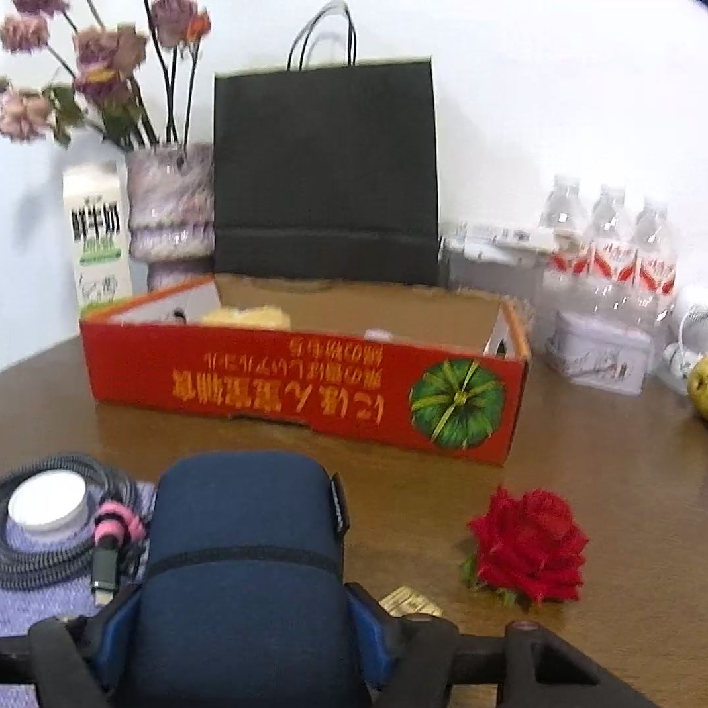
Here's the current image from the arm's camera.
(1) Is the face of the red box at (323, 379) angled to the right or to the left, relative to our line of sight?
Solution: to the left
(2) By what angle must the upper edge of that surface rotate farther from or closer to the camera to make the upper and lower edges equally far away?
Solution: turn it farther from the camera by 22 deg
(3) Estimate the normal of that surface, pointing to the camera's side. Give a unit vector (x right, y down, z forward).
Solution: [-0.23, 0.31, -0.92]
